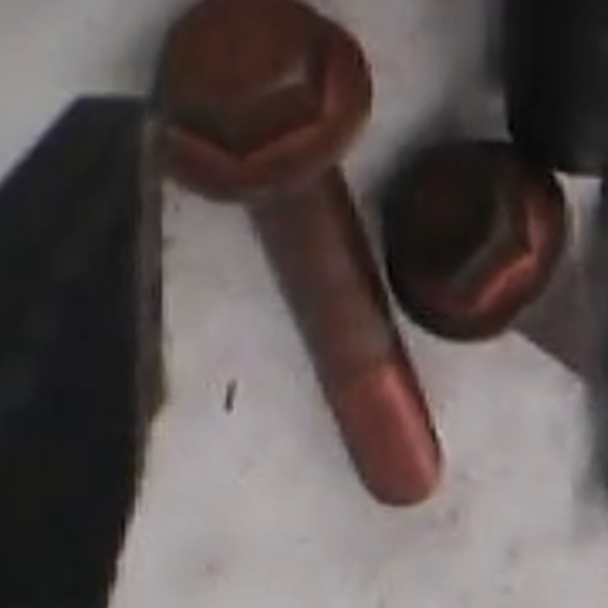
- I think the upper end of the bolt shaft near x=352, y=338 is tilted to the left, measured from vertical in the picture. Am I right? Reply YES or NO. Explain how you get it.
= Ends: upper x=297, y=181; lower x=411, y=505
Result: YES
